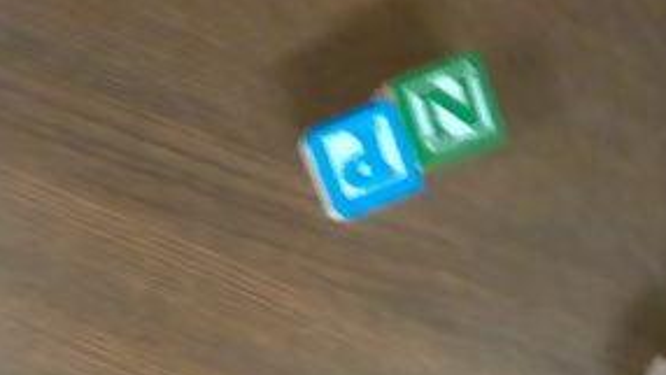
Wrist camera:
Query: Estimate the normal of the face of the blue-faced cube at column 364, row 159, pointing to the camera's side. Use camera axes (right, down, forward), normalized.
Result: x=0.08, y=-0.03, z=-1.00
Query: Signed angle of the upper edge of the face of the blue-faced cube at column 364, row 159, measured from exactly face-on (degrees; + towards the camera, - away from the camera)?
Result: -4
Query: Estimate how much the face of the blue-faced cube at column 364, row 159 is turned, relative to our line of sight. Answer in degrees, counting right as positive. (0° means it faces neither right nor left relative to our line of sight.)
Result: 7
